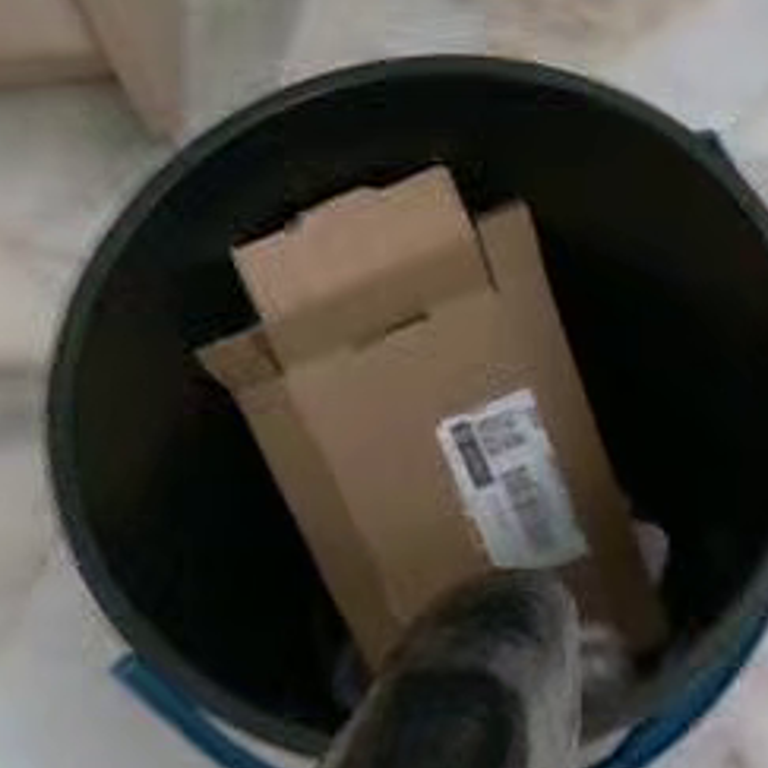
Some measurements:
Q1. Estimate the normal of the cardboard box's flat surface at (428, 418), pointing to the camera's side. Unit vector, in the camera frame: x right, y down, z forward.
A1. (0.17, 0.33, -0.93)

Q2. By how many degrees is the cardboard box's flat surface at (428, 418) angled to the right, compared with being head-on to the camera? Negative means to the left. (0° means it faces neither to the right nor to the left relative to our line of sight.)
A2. 12

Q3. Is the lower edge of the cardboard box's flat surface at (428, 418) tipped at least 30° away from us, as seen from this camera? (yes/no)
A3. No.

